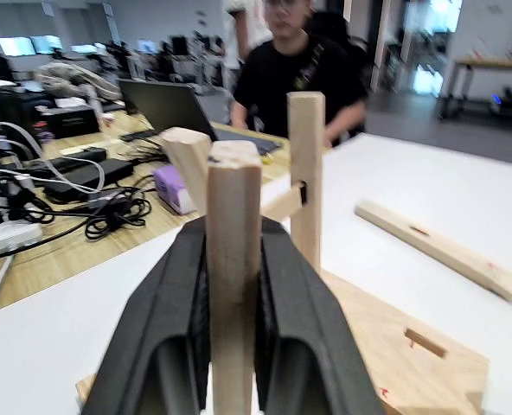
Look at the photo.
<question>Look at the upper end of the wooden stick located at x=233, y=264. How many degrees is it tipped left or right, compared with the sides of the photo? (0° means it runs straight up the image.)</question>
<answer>Right by 1°</answer>
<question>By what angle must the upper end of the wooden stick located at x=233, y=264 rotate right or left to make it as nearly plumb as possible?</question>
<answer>Turn it left by 4°</answer>
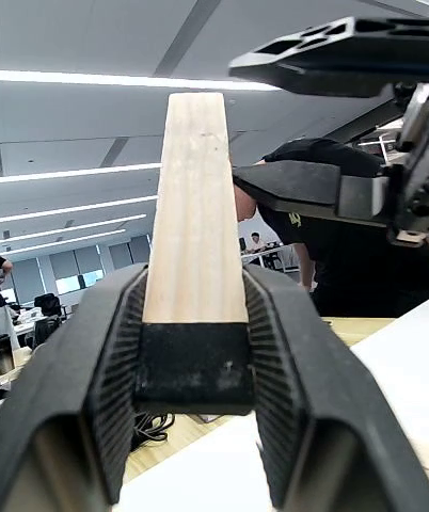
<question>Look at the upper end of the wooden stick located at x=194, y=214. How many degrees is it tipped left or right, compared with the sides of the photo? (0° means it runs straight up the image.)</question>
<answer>0°</answer>
